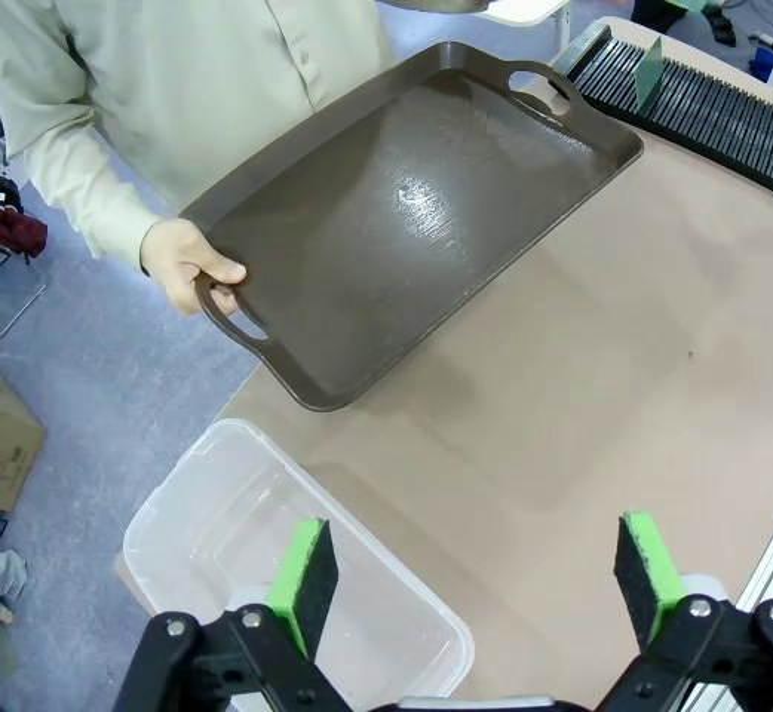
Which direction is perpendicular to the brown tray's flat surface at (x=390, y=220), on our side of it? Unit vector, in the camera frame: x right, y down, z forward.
(-0.24, -0.41, -0.88)
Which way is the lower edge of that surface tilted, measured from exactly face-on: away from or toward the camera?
toward the camera
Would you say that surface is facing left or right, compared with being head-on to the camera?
left
